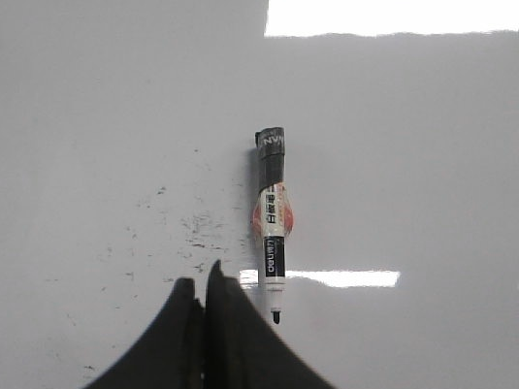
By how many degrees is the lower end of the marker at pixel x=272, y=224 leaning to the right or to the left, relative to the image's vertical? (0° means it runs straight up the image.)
To the right by 1°
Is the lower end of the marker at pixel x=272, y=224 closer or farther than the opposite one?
Closer
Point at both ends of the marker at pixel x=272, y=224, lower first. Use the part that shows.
x=275, y=323 and x=271, y=127
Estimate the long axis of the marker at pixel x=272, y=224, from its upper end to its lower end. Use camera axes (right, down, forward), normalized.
[0.02, 0.97, -0.24]
